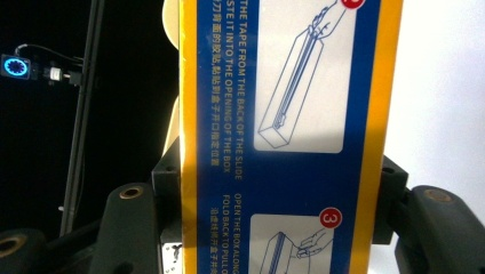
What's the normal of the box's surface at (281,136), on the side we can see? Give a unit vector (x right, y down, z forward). x=-0.02, y=0.18, z=-0.98
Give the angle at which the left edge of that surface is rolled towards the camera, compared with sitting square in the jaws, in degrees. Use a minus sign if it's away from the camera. -1
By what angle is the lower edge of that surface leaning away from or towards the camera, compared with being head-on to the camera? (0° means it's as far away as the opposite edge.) Away by 11 degrees.
